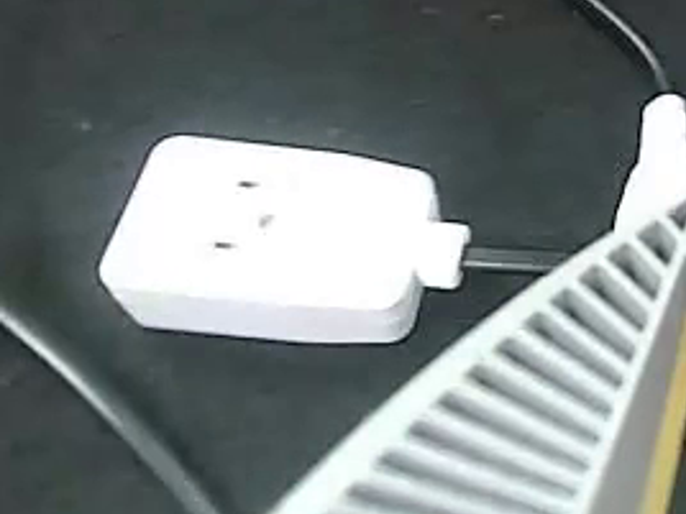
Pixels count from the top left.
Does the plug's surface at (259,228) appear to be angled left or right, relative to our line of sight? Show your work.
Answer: Normal (right, down, forward): (-0.15, -0.43, -0.89)
Result: left
